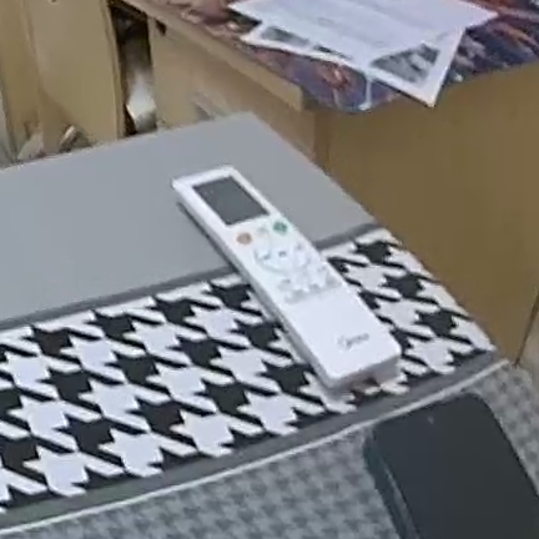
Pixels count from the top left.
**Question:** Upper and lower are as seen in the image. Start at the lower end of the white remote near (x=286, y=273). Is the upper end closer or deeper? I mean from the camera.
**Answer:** Deeper

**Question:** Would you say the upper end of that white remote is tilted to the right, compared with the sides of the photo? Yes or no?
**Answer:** No

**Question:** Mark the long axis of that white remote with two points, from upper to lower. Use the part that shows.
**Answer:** (x=189, y=163) and (x=373, y=390)

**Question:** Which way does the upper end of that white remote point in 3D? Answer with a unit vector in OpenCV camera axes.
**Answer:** (-0.50, -0.55, 0.67)

